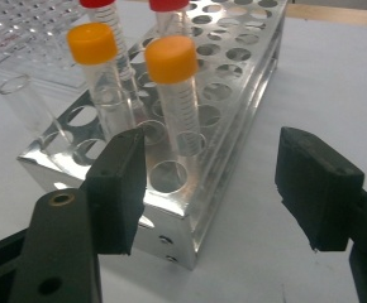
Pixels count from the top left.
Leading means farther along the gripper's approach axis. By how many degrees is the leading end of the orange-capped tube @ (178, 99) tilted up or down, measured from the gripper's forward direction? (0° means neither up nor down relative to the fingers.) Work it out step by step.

Ends: lower (189, 157); upper (167, 36)
Axis, upper to lower (right, down, forward): [0.13, 0.64, 0.76]
Fingers: [0.03, -0.31, 0.95]
Result: 58 degrees down

